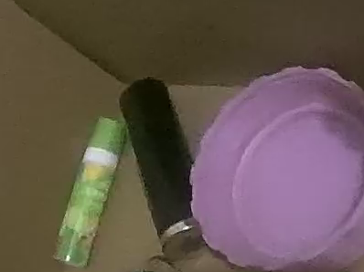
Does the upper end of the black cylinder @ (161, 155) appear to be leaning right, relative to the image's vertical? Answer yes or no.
no

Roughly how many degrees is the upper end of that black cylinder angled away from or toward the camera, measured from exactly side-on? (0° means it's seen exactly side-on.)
33° away

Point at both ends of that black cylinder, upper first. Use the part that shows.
(145, 78) and (178, 232)

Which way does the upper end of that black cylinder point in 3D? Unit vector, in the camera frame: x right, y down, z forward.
(-0.19, -0.80, 0.56)

